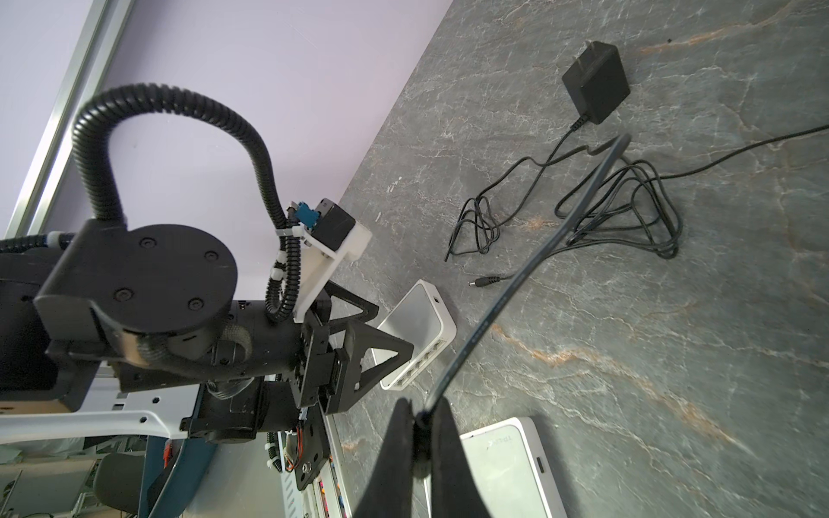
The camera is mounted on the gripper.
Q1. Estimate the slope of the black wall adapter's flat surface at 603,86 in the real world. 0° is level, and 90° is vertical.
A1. 89°

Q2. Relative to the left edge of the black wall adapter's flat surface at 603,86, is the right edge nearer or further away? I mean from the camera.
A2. further away

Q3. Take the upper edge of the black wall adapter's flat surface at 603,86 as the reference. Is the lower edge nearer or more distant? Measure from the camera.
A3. more distant

